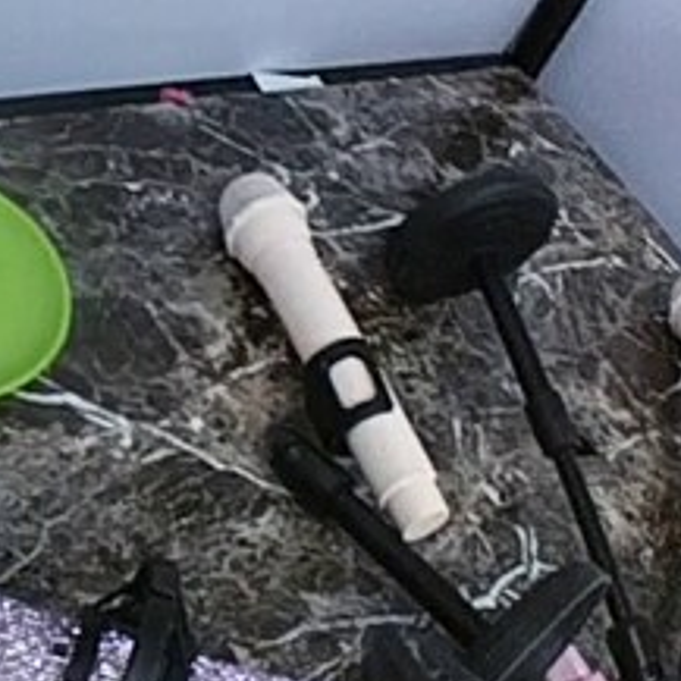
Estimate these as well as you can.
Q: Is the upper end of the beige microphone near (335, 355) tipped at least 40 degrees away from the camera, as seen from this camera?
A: No
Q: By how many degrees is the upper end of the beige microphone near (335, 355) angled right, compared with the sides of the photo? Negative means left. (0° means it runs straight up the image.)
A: -27
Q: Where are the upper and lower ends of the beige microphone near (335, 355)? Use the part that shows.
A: (240, 176) and (423, 537)
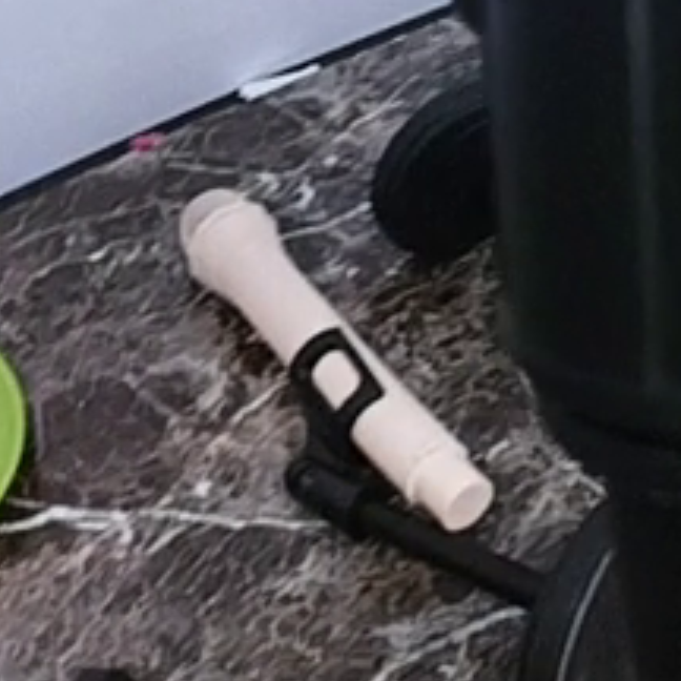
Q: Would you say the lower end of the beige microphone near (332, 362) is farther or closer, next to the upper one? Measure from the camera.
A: Closer
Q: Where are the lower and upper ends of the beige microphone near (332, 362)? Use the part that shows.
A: (480, 516) and (193, 200)
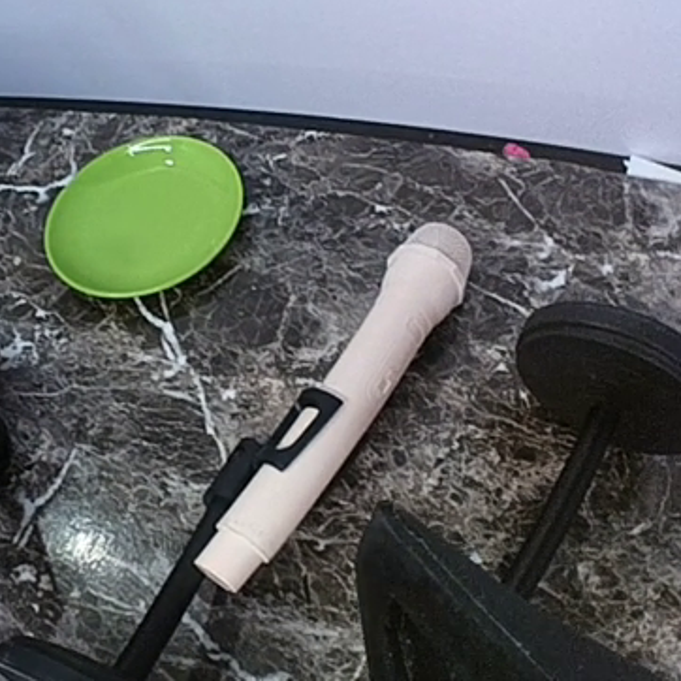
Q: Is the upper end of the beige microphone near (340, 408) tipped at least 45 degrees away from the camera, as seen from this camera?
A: No
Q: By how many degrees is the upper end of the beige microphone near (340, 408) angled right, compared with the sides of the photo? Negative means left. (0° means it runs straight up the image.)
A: 34
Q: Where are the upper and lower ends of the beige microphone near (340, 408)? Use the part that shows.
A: (451, 226) and (212, 579)
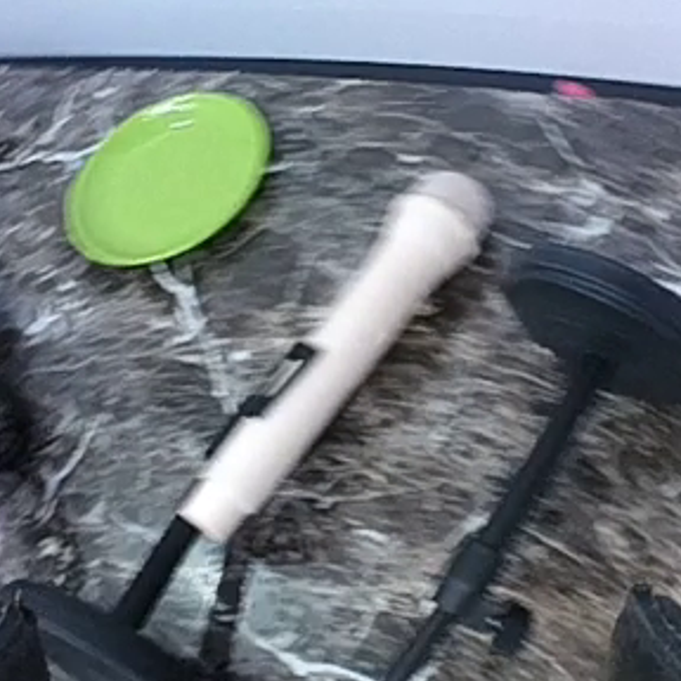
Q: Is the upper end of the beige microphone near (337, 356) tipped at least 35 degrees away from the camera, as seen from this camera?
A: No
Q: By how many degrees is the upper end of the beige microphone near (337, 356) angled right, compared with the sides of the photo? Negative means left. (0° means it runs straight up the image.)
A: 37
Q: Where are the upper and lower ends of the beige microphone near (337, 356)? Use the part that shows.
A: (469, 177) and (203, 533)
